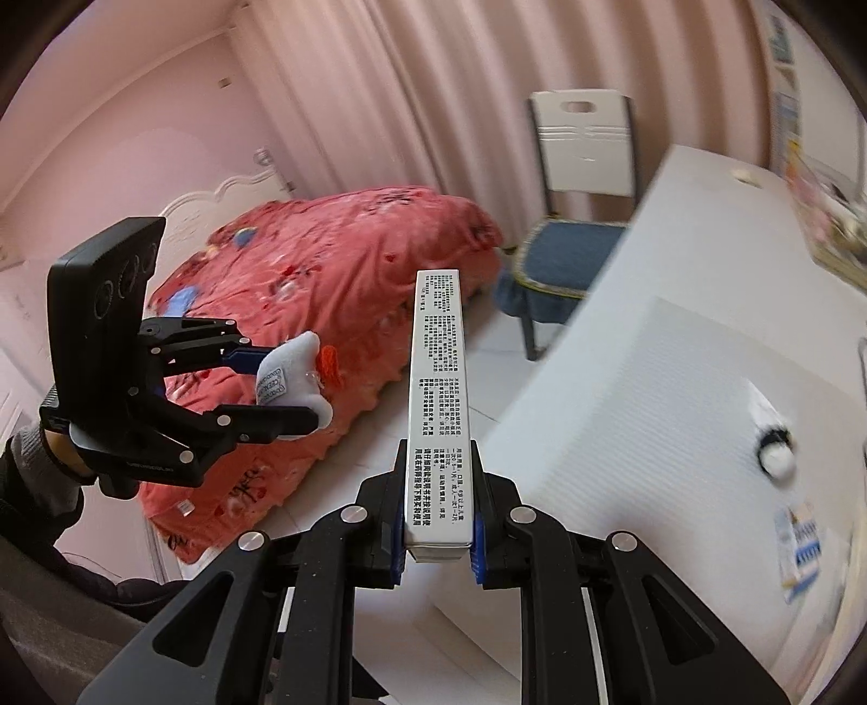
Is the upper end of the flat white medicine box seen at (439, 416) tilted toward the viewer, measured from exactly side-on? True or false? false
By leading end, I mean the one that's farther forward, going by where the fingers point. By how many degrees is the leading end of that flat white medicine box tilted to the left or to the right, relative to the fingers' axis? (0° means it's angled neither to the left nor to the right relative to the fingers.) 0°
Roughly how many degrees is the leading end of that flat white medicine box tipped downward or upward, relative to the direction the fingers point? upward by 36°
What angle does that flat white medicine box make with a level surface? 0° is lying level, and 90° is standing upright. 2°
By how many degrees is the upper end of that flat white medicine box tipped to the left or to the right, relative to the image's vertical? to the left by 1°
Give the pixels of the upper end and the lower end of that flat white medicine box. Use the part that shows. (437, 268) and (441, 562)
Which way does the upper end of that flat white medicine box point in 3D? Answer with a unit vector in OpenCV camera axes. x=0.00, y=-0.75, z=0.67
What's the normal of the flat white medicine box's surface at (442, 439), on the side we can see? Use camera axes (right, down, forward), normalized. x=-0.02, y=-0.67, z=-0.74
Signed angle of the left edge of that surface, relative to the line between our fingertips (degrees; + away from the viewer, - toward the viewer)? 2
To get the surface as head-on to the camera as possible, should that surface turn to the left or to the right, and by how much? 0°
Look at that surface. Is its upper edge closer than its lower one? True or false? false
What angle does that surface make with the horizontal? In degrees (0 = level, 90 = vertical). 17°
